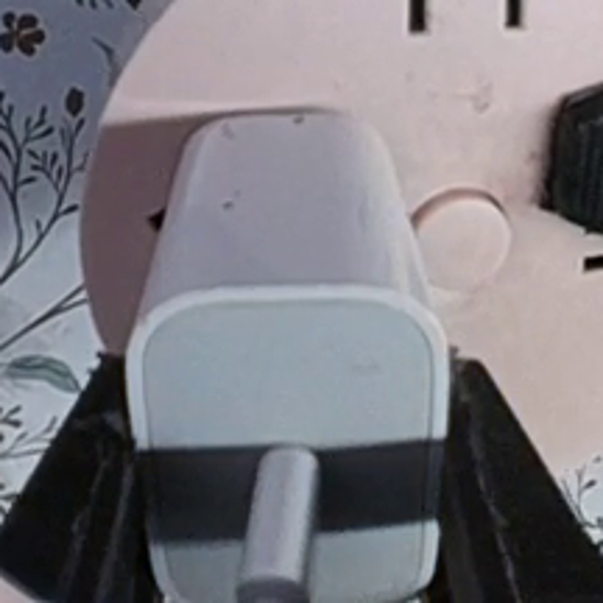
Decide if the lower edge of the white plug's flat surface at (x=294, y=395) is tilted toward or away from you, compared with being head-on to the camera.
away
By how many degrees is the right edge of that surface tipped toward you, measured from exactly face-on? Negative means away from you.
-1
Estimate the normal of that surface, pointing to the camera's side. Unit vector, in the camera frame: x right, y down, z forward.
(0.02, 0.48, -0.88)
